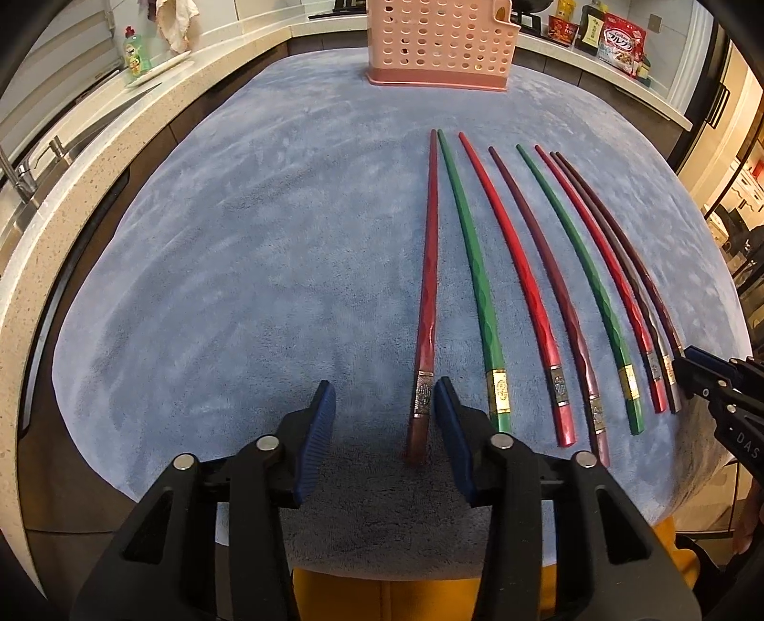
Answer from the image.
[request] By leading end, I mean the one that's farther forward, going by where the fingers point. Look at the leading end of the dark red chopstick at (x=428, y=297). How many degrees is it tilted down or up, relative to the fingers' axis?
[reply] Up by 48°
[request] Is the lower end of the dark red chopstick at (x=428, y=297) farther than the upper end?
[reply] No
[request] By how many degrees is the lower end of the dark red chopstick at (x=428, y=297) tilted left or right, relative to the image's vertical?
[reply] Left by 3°
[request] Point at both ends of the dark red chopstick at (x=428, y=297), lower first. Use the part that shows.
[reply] (x=414, y=465) and (x=432, y=129)
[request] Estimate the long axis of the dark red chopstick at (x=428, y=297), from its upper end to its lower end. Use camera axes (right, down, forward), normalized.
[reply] (-0.12, 0.89, -0.44)
